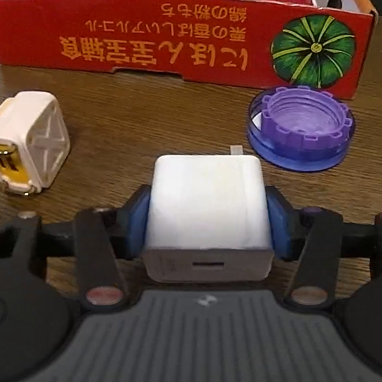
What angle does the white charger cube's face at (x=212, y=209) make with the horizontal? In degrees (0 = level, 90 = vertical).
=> 4°.
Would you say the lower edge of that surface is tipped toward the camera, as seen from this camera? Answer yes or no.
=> Yes.
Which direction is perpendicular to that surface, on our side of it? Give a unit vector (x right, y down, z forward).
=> x=-0.03, y=-0.61, z=-0.79
